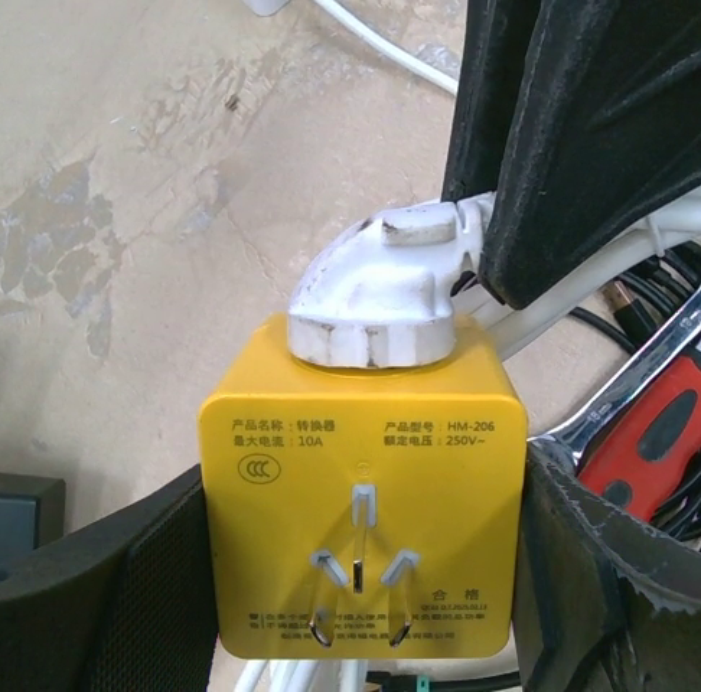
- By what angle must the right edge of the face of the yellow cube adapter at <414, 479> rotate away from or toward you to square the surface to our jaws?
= turn it toward me by 2°
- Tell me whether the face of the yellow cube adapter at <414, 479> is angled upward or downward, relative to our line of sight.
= down
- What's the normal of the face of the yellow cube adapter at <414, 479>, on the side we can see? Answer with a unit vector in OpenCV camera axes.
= [-0.05, 0.29, -0.95]
